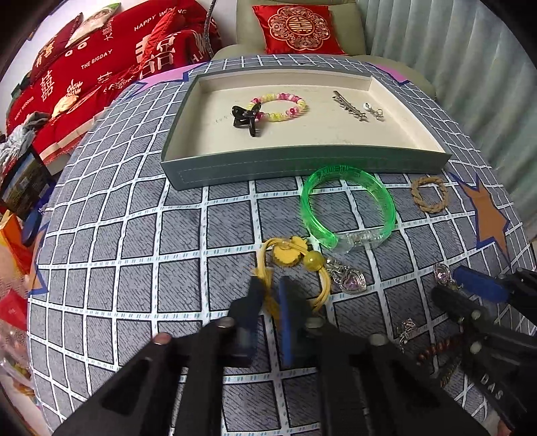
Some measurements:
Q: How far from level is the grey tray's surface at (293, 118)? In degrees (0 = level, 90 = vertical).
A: 0°
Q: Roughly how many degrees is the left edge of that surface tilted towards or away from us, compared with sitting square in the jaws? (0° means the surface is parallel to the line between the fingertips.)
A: 1° away from us
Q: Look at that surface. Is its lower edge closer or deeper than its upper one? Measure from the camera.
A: closer
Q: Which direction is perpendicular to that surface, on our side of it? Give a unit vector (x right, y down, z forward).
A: [-0.01, -0.52, -0.86]
